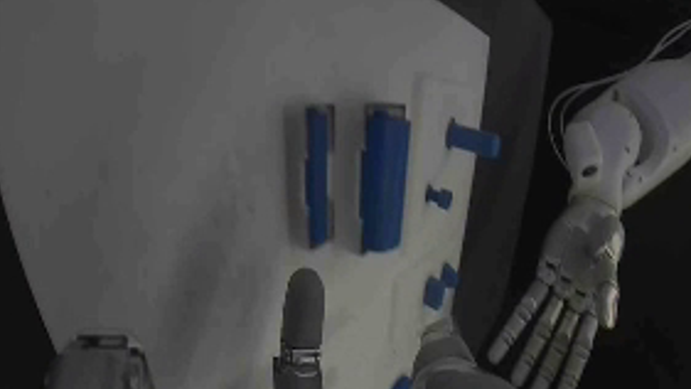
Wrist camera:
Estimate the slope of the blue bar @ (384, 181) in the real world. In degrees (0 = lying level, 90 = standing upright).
3°
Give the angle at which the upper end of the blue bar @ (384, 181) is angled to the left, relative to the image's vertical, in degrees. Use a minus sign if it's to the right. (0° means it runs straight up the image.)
-3
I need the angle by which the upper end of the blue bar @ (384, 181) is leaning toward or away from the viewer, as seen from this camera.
Toward by 17°
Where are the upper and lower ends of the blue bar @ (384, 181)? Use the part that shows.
(388, 110) and (379, 251)
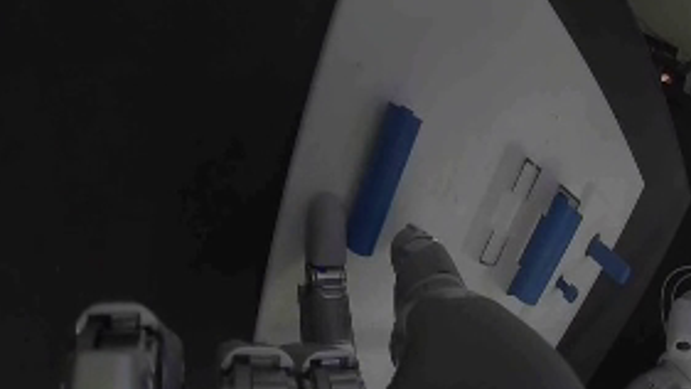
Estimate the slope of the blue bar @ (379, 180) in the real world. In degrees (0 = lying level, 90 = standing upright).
0°
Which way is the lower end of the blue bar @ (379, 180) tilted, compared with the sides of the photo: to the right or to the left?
Left
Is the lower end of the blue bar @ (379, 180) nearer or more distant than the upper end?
More distant
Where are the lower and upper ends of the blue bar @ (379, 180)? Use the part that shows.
(354, 252) and (405, 107)
